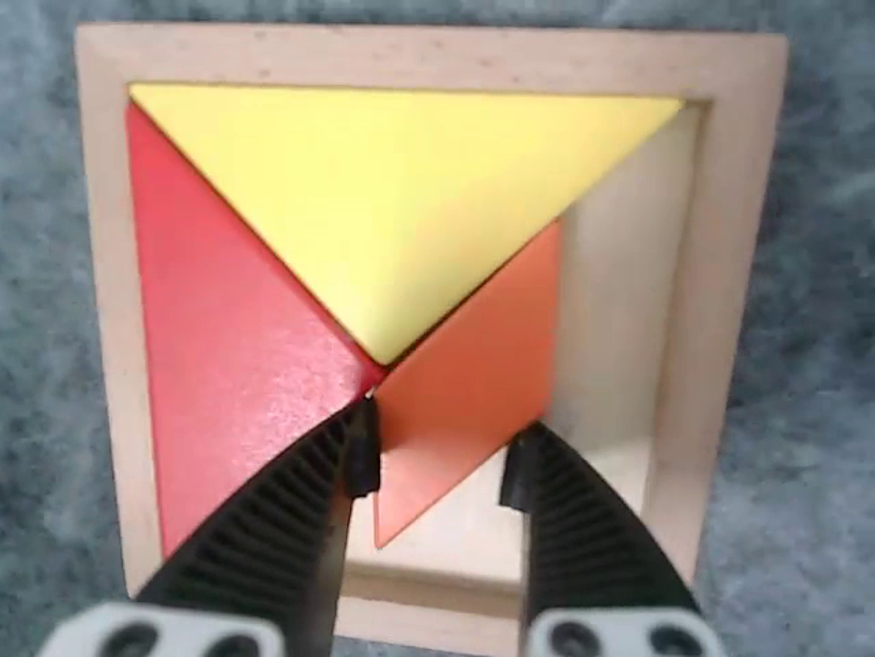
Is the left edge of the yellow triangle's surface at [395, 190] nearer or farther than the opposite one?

farther

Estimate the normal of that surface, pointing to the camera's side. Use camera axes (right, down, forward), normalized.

[-0.19, 0.32, -0.93]

